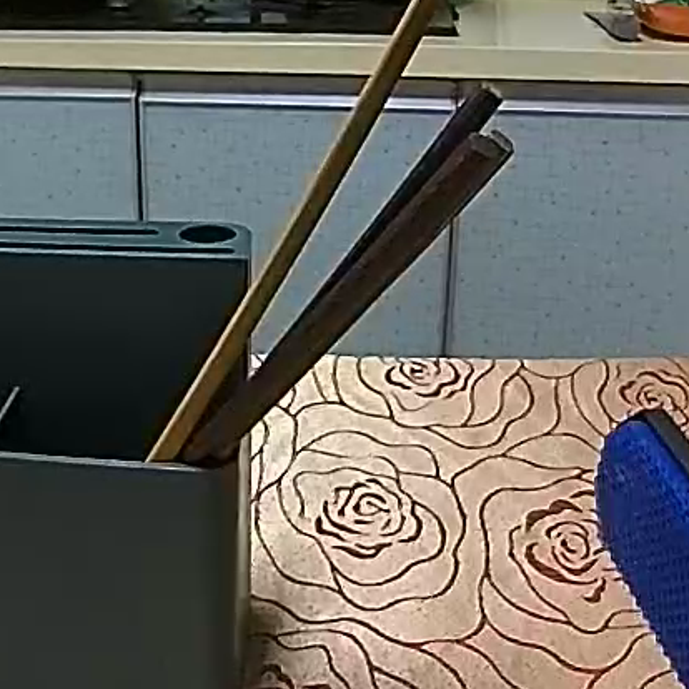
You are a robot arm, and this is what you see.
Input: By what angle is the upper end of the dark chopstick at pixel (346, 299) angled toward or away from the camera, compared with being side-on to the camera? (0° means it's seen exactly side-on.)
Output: 33 degrees toward
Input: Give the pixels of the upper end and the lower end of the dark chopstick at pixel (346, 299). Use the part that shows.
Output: (497, 130) and (190, 463)
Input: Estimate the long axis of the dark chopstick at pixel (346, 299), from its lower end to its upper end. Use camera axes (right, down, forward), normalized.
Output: (0.58, -0.60, -0.55)
